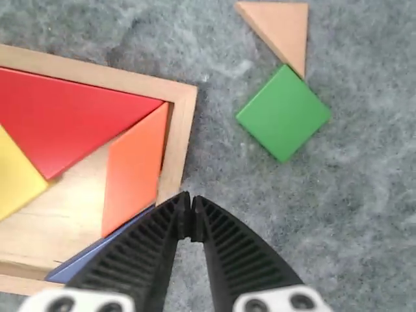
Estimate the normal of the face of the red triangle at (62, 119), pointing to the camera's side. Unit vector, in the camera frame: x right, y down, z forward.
x=0.09, y=0.17, z=-0.98
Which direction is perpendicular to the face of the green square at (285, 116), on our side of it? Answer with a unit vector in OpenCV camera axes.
x=0.06, y=0.17, z=-0.98
